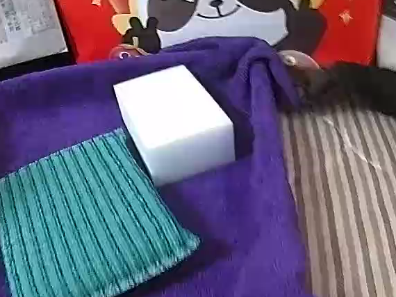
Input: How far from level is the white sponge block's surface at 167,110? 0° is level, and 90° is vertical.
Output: 1 degree
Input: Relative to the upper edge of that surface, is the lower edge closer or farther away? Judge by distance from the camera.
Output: closer
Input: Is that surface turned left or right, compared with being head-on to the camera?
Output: left
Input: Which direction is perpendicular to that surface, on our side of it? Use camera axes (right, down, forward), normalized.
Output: (-0.11, -0.76, -0.63)
